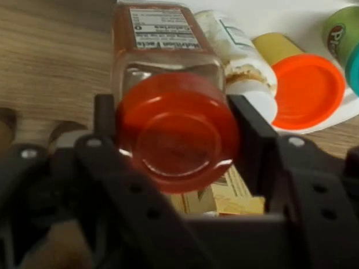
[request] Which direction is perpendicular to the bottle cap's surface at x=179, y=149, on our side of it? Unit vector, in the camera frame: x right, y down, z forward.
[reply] [0.14, 0.47, -0.87]
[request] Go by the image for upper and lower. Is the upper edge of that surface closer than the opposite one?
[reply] yep
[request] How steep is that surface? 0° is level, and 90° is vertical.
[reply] 10°
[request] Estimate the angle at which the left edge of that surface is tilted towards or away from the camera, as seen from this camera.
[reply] towards the camera by 9°
